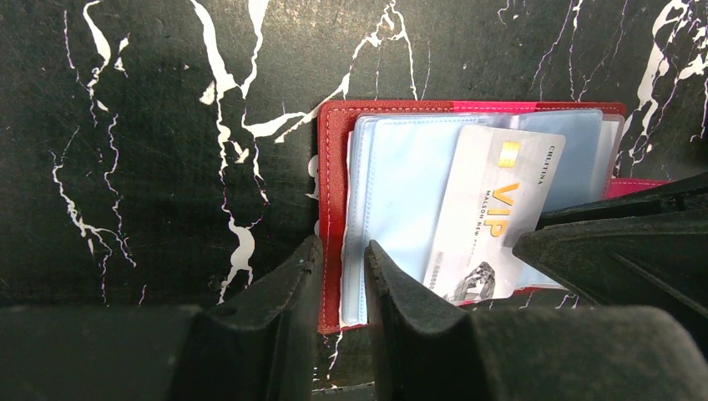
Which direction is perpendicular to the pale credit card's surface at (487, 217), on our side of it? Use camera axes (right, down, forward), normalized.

(0.29, 0.31, -0.91)

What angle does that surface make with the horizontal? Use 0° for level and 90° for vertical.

3°.

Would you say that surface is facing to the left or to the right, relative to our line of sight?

Right.

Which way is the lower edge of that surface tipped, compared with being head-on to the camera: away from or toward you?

Away.

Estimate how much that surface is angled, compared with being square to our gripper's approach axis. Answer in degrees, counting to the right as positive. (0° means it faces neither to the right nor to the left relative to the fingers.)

18

